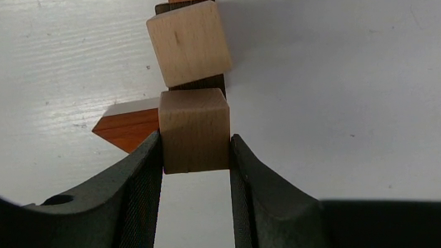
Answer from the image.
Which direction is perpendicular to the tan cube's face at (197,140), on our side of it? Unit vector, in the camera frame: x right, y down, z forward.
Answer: x=0.12, y=0.39, z=-0.91
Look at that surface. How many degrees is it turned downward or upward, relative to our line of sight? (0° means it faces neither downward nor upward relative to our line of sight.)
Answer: down by 26 degrees
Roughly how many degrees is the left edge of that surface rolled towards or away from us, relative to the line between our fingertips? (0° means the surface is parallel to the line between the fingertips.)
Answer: towards by 6 degrees
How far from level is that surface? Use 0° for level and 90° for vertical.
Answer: 3 degrees
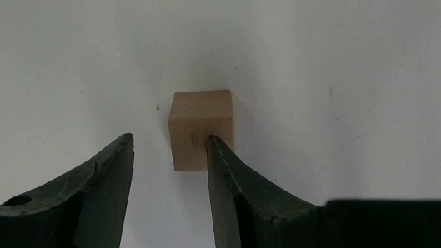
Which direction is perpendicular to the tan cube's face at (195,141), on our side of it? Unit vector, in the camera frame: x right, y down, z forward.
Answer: x=0.04, y=0.51, z=-0.86
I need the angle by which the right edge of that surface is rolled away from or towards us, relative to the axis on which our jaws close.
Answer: towards by 3 degrees
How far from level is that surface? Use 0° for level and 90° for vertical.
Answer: 1 degree
